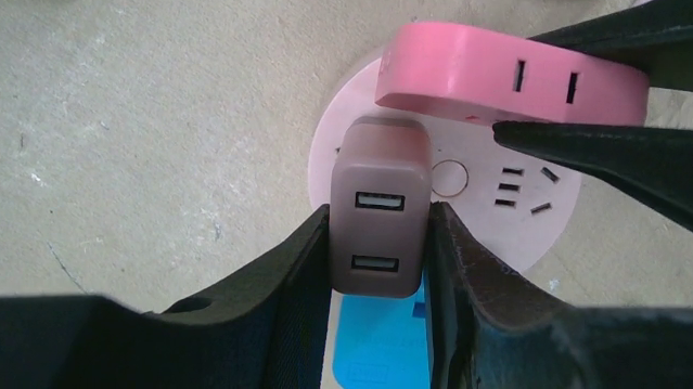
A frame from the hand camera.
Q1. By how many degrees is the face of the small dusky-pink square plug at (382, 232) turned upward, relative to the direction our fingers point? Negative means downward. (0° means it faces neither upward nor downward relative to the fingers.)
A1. 38

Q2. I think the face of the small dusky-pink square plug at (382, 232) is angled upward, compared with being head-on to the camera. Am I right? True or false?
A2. False

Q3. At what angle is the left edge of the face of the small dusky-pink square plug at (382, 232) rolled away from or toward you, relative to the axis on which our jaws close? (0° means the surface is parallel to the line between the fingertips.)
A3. 4° toward

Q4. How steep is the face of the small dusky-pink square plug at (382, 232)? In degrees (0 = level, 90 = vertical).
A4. 5°

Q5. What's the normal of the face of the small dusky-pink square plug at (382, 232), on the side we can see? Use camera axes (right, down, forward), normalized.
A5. [-0.06, 0.31, -0.95]

